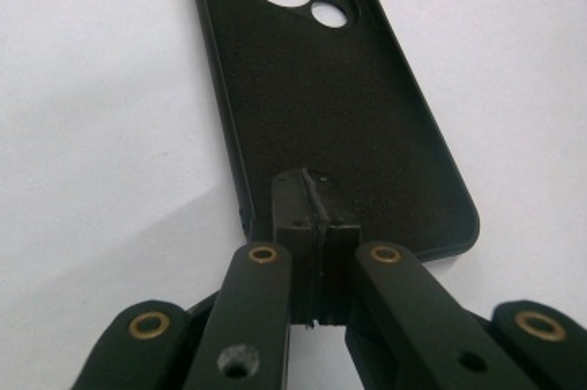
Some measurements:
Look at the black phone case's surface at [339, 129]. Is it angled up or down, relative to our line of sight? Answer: Up
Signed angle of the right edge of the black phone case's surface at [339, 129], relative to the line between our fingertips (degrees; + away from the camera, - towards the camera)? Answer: 10
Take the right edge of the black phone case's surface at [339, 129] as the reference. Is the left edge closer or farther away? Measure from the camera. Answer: Closer
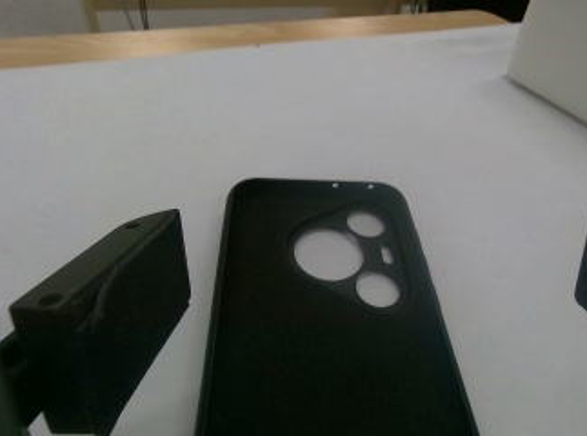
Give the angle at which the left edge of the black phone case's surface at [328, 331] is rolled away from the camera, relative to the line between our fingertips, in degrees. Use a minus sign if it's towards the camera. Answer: -8
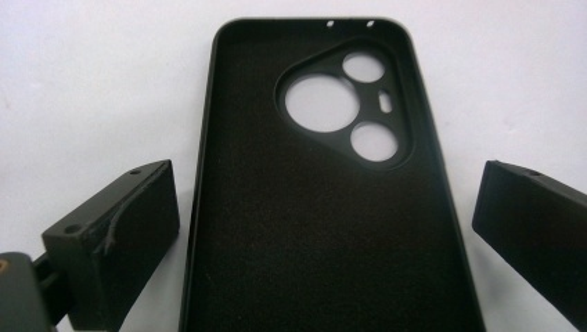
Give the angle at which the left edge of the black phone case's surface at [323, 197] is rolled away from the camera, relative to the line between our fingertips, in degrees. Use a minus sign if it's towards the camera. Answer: -1
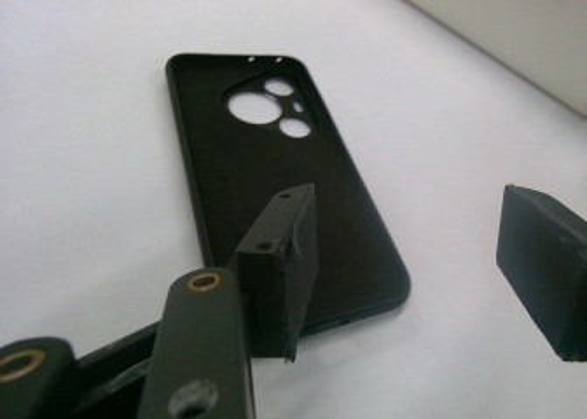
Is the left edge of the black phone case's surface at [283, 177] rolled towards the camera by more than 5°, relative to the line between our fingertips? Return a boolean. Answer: True
